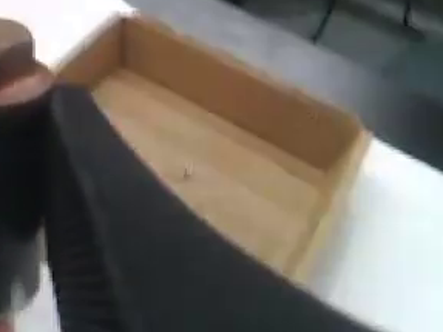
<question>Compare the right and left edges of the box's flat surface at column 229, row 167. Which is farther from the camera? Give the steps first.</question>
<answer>Normal (right, down, forward): x=0.24, y=-0.67, z=-0.70
Result: right</answer>
